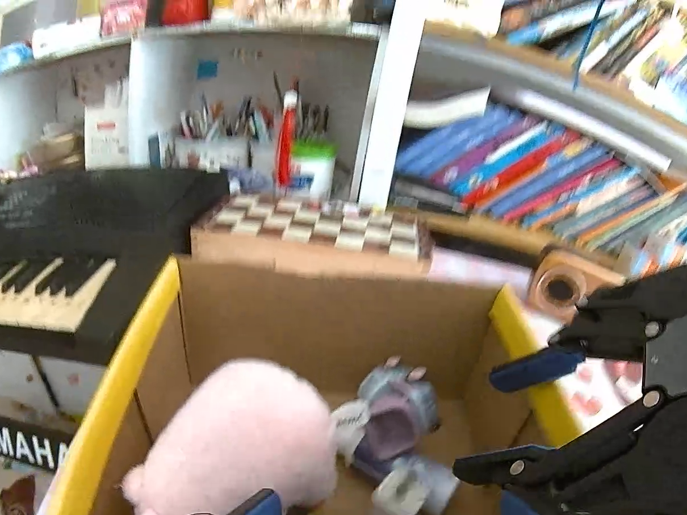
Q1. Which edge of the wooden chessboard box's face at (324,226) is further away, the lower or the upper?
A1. The upper edge.

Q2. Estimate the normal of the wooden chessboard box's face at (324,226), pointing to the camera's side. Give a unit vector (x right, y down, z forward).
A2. (0.12, -0.88, -0.47)

